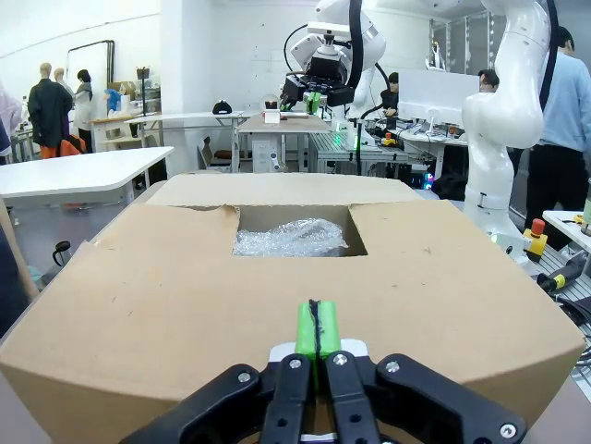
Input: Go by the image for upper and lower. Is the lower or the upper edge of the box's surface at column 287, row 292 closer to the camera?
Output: the lower edge
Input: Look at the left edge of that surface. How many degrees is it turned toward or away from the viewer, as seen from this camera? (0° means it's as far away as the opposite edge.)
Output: toward the viewer by 1 degree
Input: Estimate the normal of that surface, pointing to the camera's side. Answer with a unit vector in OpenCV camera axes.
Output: (0.02, -0.92, -0.38)
